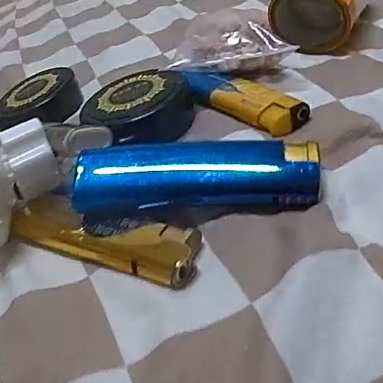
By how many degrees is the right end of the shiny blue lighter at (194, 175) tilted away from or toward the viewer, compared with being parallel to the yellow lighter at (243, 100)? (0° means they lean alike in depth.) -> 36° away from the viewer.
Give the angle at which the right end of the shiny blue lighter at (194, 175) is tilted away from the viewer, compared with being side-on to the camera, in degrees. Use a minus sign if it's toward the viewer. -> -7
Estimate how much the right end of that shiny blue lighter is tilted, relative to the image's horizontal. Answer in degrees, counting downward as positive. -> -2
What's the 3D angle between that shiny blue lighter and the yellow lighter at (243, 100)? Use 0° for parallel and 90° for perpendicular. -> 46°.
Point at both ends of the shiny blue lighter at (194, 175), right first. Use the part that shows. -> (320, 176) and (69, 183)
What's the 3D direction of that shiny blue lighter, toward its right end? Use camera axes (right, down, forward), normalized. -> x=0.99, y=-0.01, z=-0.12
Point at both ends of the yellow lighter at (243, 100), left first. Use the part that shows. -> (181, 76) and (305, 126)
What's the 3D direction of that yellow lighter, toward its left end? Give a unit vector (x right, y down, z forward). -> x=-0.63, y=-0.40, z=0.67
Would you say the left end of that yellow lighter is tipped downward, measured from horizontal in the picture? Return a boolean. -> False
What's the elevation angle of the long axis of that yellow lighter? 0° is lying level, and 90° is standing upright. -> 1°.
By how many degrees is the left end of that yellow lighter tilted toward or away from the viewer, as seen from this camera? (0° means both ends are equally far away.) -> 43° away from the viewer.
